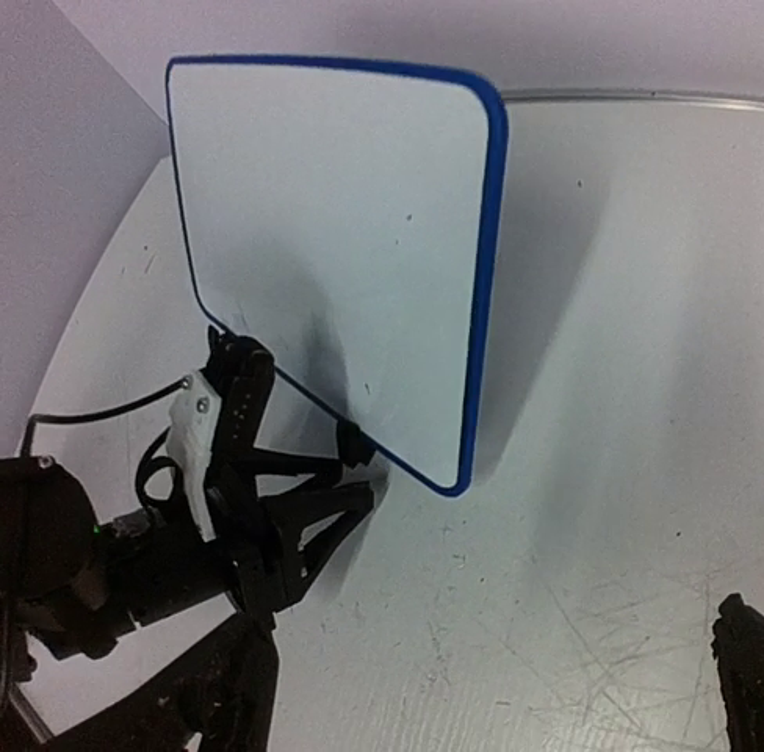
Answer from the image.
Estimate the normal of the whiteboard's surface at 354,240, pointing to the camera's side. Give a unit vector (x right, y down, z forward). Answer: [-0.73, 0.44, -0.52]
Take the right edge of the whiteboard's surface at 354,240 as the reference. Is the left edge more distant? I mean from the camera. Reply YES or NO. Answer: YES
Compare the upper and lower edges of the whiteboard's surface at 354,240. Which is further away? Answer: Lower
